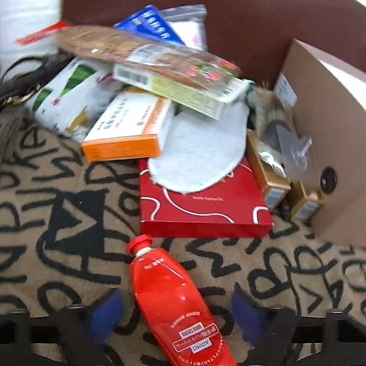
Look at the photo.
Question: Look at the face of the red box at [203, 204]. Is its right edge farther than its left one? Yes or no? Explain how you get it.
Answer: Normal (right, down, forward): x=0.20, y=-0.70, z=-0.69
Result: yes

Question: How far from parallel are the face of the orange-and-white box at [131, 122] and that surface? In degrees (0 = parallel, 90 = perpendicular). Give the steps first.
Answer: Normal (right, down, forward): x=-0.13, y=-0.70, z=-0.70
Other normal: x=0.20, y=-0.70, z=-0.69
Result: 19 deg

